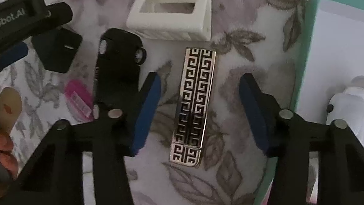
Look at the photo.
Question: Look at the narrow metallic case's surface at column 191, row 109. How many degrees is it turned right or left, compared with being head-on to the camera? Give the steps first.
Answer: Normal (right, down, forward): [-0.25, 0.09, -0.96]
Result: 12 degrees left

